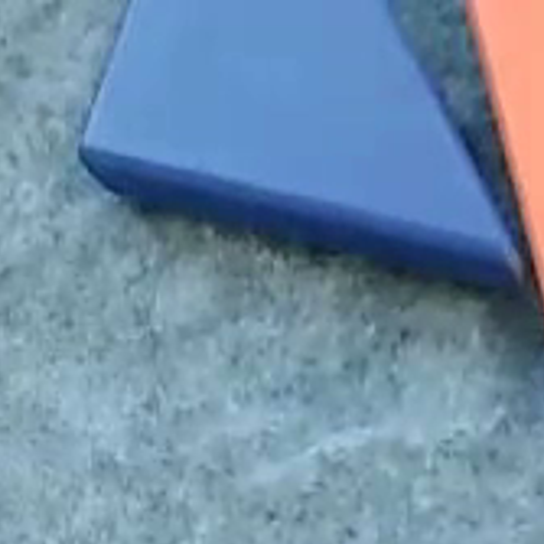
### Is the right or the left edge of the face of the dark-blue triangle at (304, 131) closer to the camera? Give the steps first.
Normal (right, down, forward): [-0.33, -0.36, -0.87]
Result: the right edge

